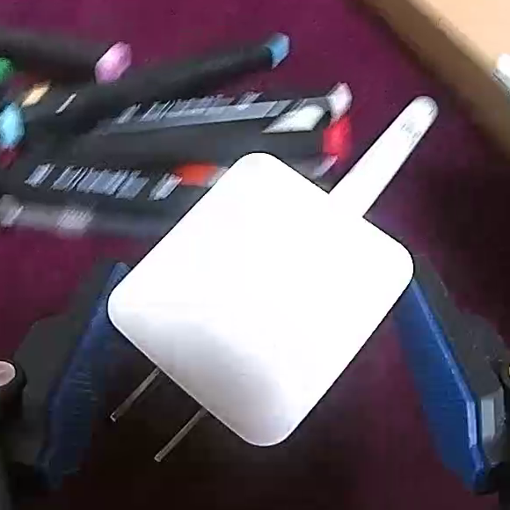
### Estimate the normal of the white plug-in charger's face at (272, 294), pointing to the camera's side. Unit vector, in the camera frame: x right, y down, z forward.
x=0.00, y=-0.35, z=-0.94

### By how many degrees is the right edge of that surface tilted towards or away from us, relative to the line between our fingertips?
0 deg.

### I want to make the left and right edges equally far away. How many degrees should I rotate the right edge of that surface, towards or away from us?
Turn it 2 deg towards us.

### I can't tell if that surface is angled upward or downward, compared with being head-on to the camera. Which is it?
Upward.

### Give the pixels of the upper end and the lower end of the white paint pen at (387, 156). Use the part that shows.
(431, 99) and (341, 212)

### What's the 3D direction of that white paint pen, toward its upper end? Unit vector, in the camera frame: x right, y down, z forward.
x=0.56, y=-0.58, z=0.60

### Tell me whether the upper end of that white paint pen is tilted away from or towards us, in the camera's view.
Away from us.

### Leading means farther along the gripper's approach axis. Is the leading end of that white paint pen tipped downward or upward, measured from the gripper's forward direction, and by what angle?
15 deg upward.

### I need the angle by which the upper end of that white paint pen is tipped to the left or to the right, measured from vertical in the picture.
38 deg to the right.

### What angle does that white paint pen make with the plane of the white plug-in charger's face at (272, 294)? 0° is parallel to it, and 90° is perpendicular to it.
21 deg.

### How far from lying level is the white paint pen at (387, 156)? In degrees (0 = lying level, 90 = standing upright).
13 deg.

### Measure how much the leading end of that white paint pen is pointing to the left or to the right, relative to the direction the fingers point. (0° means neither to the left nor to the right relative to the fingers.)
35 deg to the right.

